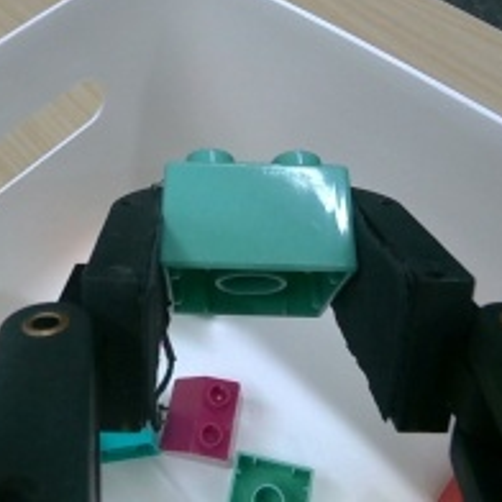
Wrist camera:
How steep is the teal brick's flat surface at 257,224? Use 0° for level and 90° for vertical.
9 degrees

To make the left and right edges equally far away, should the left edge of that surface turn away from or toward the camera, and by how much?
Turn it away from the camera by 4 degrees

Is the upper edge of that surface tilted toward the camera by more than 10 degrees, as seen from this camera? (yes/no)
No

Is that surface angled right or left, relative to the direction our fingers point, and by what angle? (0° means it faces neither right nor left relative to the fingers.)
Left by 3 degrees

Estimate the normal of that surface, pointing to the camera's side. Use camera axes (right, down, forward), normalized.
[0.05, -0.32, -0.95]

